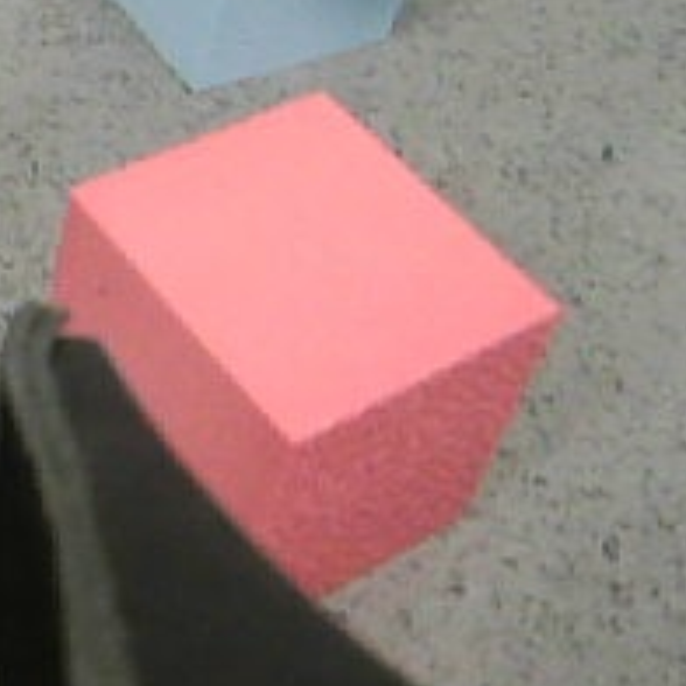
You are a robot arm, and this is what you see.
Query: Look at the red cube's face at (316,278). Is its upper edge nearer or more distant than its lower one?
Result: more distant
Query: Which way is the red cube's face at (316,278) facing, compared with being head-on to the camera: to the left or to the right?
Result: right
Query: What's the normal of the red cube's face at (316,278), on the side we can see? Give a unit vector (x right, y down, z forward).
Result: x=0.24, y=-0.63, z=-0.74
